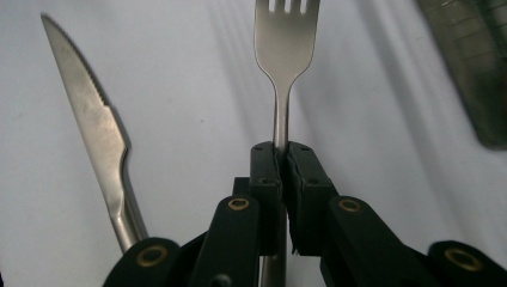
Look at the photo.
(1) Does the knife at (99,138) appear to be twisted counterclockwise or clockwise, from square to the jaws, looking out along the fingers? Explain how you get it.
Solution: Ends: upper (55,14); lower (136,246)
Axis, lower to upper (right, down, forward): x=-0.39, y=-0.92, z=0.11
Fingers: x=-0.01, y=-0.31, z=0.95
Result: CCW.
